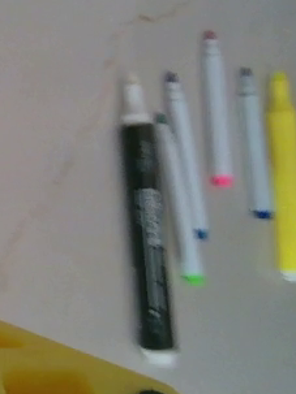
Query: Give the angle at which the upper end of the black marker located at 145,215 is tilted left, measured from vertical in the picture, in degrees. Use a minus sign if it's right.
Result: 5
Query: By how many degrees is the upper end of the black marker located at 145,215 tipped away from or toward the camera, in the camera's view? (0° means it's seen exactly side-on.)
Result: 2 degrees toward
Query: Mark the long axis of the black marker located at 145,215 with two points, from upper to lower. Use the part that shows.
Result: 131,75 and 159,365
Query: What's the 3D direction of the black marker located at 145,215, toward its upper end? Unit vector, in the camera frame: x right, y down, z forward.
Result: x=-0.07, y=-1.00, z=0.00
